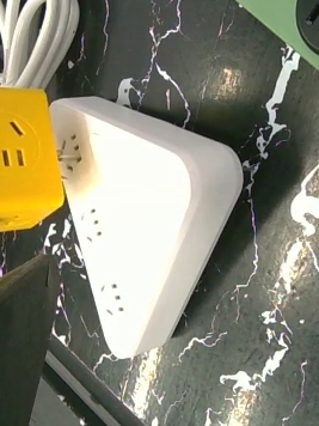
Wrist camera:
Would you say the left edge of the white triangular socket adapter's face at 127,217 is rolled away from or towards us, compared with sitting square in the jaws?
away

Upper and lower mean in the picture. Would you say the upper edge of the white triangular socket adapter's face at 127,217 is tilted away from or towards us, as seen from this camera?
towards

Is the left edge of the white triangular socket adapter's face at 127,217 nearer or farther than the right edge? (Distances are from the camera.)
farther

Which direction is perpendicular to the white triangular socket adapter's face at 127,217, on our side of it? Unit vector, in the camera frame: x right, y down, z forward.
x=-0.79, y=0.19, z=-0.58

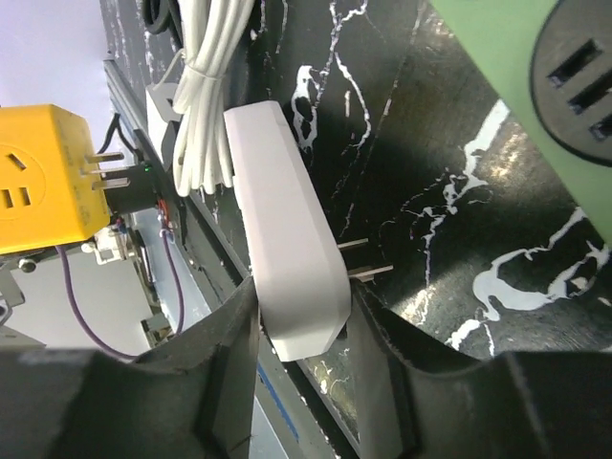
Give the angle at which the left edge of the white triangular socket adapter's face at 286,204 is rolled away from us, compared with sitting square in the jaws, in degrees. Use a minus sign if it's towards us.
1

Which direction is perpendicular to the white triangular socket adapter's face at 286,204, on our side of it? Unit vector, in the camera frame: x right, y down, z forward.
x=-0.03, y=-0.64, z=-0.77

